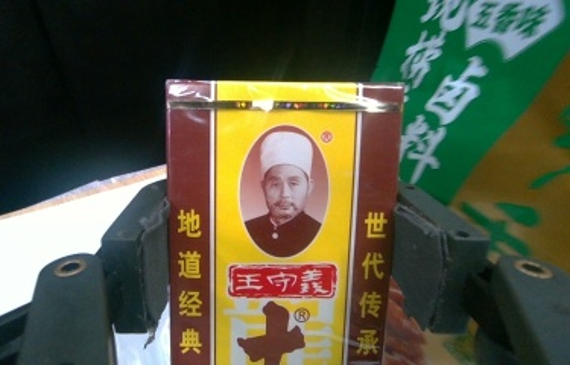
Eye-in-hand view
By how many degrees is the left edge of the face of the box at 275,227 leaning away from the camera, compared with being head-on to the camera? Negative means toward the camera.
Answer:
-6
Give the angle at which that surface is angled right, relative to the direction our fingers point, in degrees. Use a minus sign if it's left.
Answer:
1
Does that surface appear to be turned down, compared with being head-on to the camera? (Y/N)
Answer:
Y
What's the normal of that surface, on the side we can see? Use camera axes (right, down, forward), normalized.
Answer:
(0.13, 0.13, -0.98)
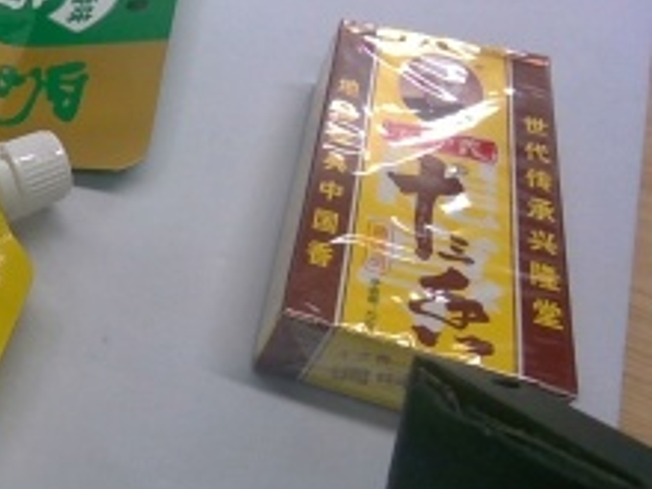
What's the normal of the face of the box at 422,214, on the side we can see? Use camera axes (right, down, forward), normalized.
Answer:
(0.32, -0.65, -0.69)
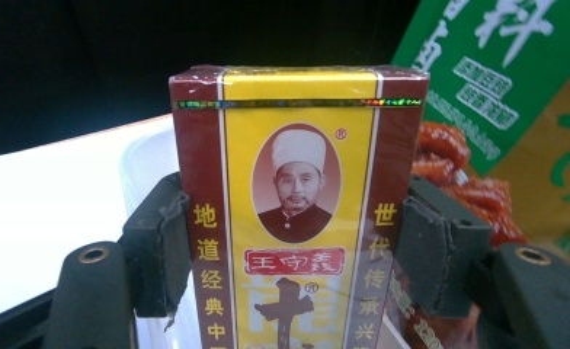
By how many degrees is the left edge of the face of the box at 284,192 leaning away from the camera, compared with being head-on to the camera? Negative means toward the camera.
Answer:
-3
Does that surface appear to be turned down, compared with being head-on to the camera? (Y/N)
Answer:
Y
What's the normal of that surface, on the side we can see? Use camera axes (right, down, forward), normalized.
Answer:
(0.06, 0.32, -0.95)
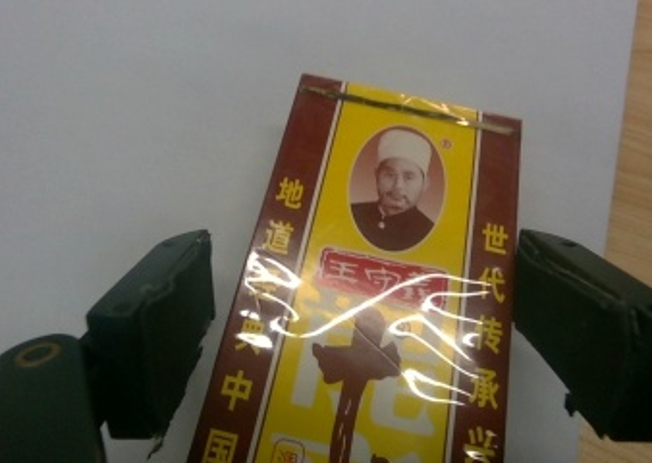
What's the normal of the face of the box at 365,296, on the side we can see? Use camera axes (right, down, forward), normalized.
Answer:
(0.05, -0.36, -0.93)
